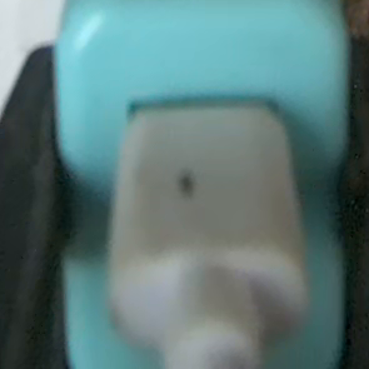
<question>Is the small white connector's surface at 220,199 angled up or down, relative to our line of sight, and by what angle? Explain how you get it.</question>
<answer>Normal (right, down, forward): [-0.03, -0.71, -0.70]
Result: up by 45°</answer>
